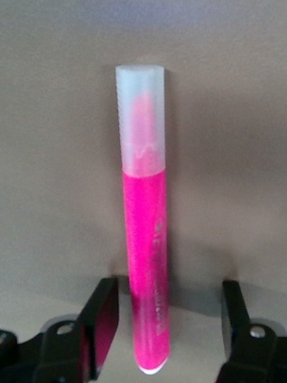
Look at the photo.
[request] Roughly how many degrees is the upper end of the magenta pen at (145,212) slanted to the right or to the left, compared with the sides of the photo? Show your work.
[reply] Ends: upper (139,65); lower (153,373)
Result: 3° to the left.
